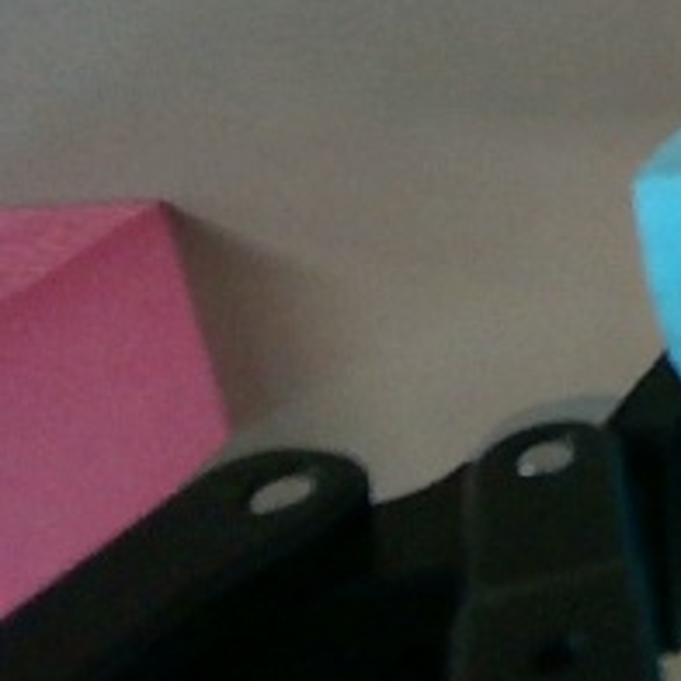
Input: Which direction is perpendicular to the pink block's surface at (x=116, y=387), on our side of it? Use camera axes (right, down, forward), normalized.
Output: (0.83, -0.04, -0.55)
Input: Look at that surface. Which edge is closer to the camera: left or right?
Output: Left.
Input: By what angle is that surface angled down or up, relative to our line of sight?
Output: 1° up.
